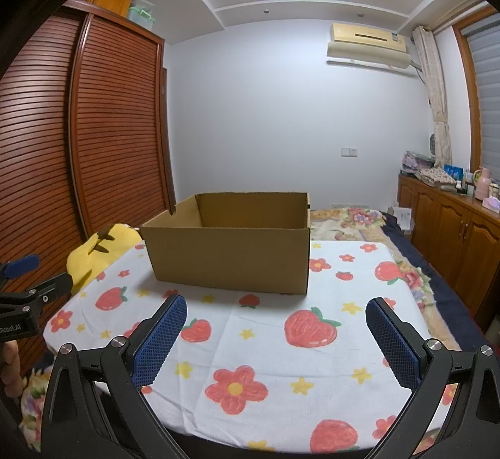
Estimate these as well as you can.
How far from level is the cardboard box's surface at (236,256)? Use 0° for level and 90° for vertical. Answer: 88°
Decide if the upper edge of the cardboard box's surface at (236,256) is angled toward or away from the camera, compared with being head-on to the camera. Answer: Toward
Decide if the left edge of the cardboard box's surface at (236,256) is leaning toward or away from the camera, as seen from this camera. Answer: Away
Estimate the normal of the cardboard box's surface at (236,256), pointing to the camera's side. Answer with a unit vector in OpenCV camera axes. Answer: [-0.23, 0.43, -0.88]
